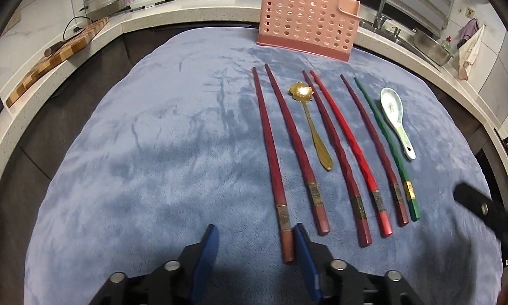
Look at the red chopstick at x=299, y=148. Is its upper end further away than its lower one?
yep
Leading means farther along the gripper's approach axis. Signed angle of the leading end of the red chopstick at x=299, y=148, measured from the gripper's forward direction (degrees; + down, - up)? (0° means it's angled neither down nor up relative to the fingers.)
-42
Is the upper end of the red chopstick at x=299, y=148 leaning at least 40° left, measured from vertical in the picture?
nope
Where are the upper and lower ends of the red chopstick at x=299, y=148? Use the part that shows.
x=265, y=64 and x=326, y=234
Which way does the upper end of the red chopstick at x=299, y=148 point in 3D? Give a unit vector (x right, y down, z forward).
[-0.13, -0.76, 0.63]
